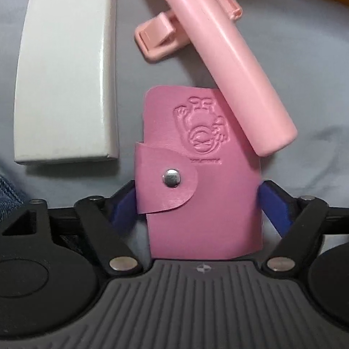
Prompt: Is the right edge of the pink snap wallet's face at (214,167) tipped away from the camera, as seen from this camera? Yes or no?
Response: yes

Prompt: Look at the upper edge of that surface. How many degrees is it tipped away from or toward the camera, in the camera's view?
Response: 3 deg away

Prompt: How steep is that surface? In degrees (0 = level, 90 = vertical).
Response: 2 deg

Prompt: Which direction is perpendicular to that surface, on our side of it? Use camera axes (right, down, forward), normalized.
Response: x=0.09, y=-0.02, z=-1.00

